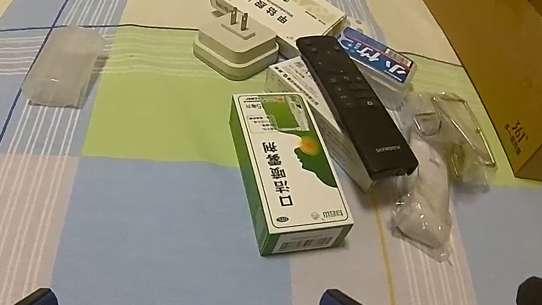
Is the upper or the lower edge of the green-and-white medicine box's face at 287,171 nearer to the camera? the lower edge
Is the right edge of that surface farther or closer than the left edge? farther
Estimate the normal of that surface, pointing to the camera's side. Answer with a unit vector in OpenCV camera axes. (0.19, -0.63, -0.76)
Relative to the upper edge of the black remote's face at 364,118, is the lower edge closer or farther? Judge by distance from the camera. closer
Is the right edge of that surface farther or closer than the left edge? farther
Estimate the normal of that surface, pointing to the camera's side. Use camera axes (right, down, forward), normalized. (0.09, -0.66, -0.75)
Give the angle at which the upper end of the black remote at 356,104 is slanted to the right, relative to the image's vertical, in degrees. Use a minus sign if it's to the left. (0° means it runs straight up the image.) -31
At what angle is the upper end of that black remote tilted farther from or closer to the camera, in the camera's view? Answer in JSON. {"direction": "farther", "degrees": 41}
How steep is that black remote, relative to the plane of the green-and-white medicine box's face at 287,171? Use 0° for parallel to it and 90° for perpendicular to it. 3 deg
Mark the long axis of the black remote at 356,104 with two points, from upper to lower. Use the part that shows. 309,30 and 398,180
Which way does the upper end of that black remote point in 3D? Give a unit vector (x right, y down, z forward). (-0.26, -0.74, 0.62)
